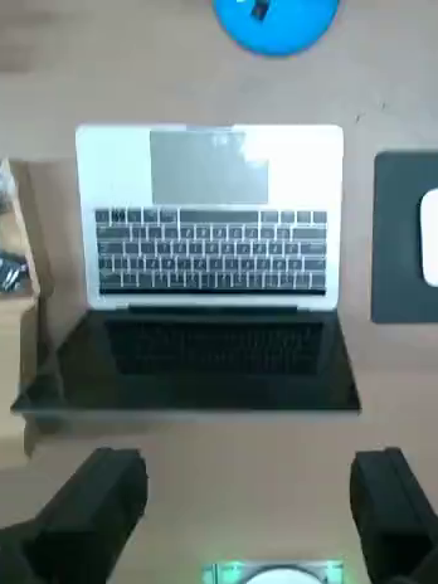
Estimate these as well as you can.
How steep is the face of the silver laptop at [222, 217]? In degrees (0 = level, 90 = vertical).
1°
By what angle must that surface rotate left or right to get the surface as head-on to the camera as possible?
turn it 6° right
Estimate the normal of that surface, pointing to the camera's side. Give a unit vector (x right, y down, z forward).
[-0.12, 0.17, -0.98]
